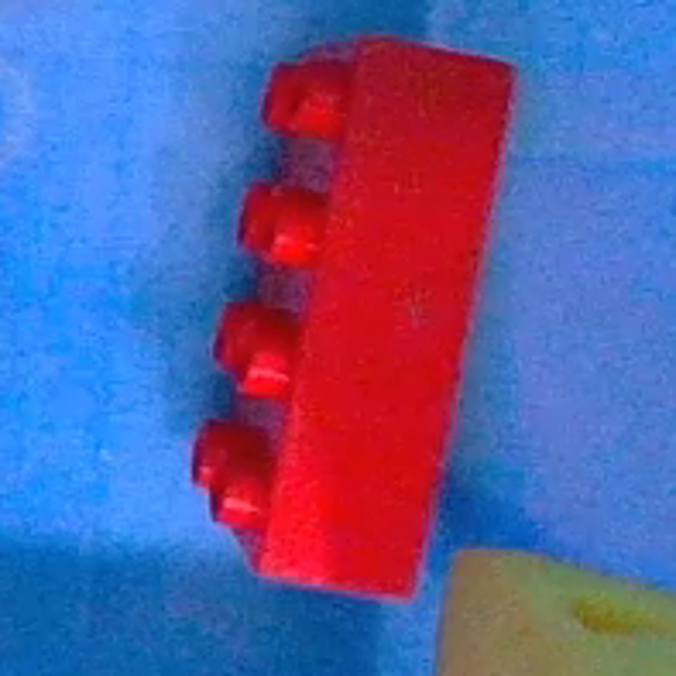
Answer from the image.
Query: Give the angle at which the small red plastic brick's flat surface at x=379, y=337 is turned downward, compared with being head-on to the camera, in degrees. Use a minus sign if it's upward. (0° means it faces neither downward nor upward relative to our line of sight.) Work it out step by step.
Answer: Normal (right, down, forward): [0.20, 0.19, -0.96]
Result: 11
